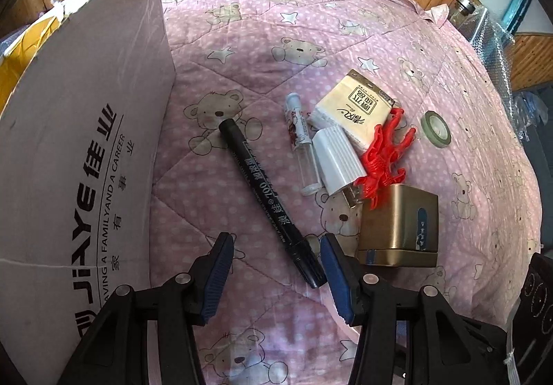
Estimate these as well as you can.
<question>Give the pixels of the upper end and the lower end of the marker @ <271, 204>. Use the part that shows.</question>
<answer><223, 120> and <320, 286></answer>
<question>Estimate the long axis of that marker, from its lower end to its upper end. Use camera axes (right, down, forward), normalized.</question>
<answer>[-0.51, -0.85, 0.16]</answer>
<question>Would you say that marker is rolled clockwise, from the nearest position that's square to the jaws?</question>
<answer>No.</answer>
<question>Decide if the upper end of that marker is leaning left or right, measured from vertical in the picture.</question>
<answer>Left.</answer>
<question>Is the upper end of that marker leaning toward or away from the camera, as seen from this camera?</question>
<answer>Away from the camera.</answer>
